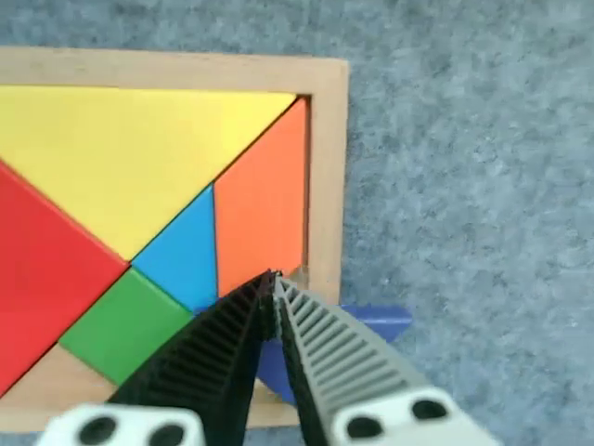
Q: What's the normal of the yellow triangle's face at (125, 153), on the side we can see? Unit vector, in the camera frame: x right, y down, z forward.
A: [0.08, 0.25, -0.96]
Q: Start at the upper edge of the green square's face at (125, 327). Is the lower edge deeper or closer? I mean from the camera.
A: deeper
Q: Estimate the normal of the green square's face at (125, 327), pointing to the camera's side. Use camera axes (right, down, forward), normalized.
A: [0.08, 0.29, -0.95]
